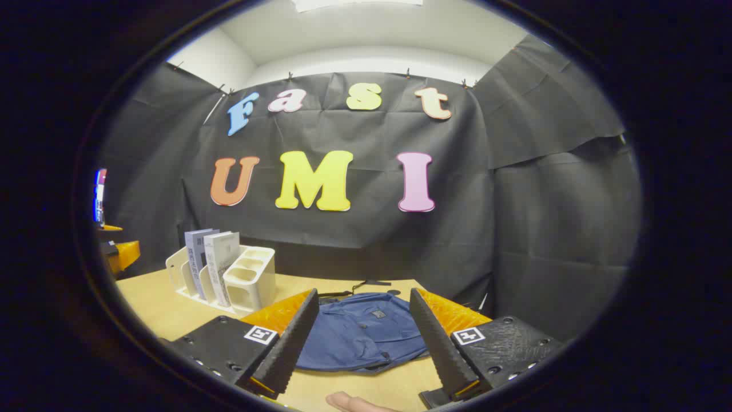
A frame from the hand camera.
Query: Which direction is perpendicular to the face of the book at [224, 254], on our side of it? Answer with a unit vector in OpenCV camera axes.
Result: (0.96, 0.08, 0.26)
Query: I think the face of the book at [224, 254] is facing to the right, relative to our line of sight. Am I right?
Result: yes
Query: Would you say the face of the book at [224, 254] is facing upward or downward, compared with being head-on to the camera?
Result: down
